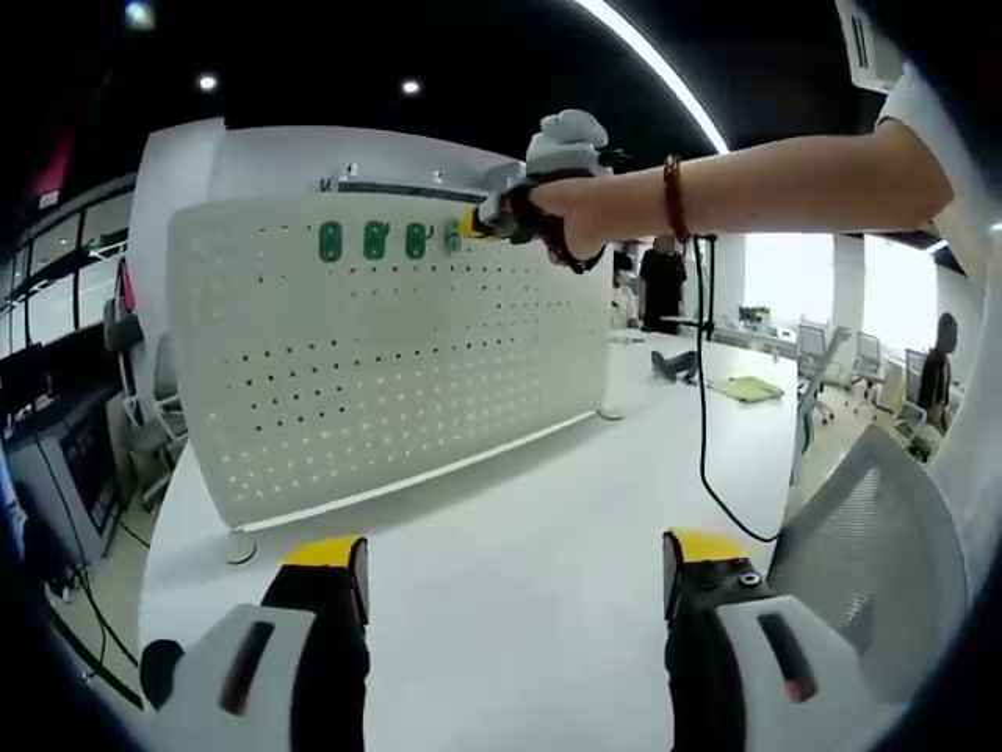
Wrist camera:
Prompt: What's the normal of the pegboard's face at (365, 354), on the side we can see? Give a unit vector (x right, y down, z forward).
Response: x=0.63, y=0.21, z=-0.75

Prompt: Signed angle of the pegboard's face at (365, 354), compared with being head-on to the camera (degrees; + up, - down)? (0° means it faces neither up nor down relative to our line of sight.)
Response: -9

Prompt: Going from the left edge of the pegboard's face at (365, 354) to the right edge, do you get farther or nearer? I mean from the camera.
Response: Farther.

